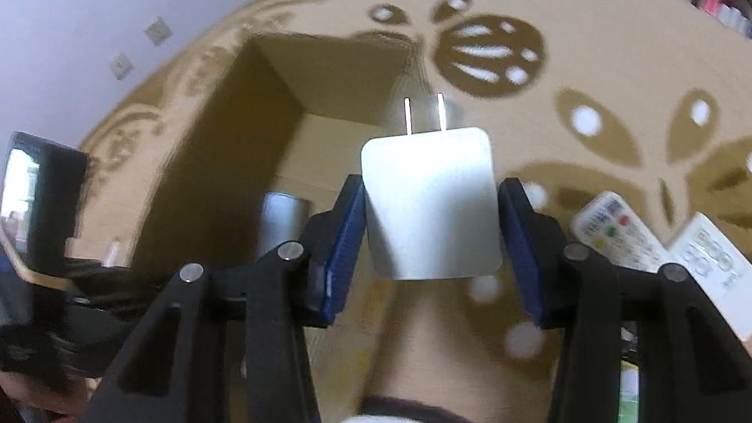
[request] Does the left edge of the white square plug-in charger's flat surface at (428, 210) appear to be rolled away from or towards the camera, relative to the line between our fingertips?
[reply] Away from the camera
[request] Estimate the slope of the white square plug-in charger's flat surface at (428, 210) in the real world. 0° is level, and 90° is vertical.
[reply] 24°
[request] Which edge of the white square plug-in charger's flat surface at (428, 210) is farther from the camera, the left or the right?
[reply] The left edge
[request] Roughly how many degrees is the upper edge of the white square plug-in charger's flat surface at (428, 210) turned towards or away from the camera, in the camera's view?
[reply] 5° towards the camera
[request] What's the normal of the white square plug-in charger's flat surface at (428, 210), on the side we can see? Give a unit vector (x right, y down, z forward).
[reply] x=-0.30, y=0.09, z=-0.95
